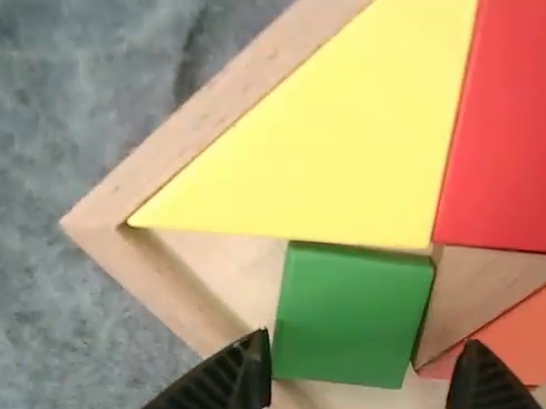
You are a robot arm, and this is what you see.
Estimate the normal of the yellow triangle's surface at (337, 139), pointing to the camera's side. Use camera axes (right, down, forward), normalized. x=-0.02, y=0.28, z=-0.96
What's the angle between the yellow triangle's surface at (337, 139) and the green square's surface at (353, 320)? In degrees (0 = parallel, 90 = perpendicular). 1 degree
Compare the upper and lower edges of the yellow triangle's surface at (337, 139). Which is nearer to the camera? Upper
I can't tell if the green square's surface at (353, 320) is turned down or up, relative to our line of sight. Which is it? Down
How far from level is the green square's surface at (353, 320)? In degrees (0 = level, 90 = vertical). 1 degree
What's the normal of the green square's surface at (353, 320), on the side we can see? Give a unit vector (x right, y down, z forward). x=0.00, y=0.29, z=-0.96
